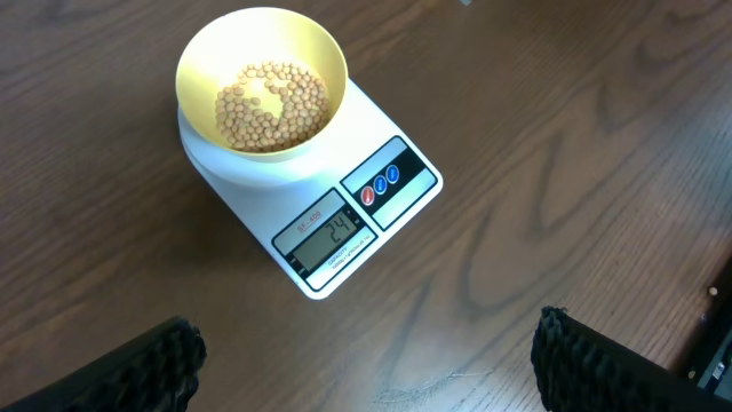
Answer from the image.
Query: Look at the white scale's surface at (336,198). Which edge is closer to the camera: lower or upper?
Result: lower
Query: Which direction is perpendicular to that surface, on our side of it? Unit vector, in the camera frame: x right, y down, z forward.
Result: (0.15, -0.20, -0.97)
